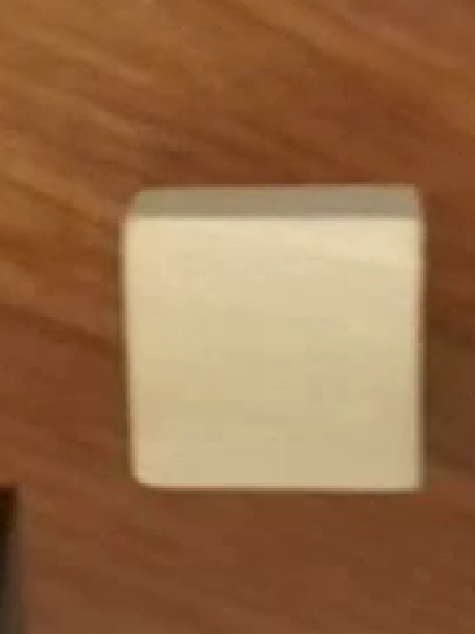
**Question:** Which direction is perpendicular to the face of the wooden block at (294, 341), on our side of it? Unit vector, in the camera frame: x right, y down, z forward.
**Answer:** (-0.15, 0.36, -0.92)

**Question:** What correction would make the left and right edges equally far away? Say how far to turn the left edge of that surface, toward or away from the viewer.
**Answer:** Turn it toward the viewer by 7 degrees.

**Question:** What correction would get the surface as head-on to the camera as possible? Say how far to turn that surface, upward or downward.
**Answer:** Turn it upward by 22 degrees.

